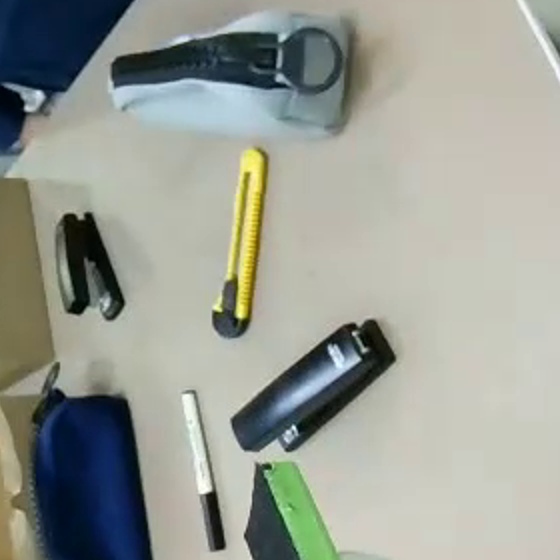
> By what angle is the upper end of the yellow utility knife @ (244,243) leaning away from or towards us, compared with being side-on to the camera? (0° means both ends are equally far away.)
4° towards us
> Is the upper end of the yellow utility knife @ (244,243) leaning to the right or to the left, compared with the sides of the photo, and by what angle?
8° to the right
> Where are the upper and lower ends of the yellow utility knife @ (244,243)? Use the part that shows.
(255,149) and (230,337)
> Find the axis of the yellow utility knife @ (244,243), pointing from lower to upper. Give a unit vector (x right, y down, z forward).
[0.16, -0.98, -0.11]
